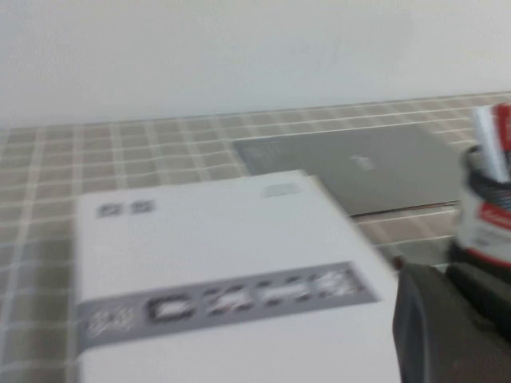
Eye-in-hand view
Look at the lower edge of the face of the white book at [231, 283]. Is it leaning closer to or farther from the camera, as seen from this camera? Closer.
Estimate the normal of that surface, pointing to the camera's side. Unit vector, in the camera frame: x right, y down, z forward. x=0.04, y=-0.87, z=-0.49
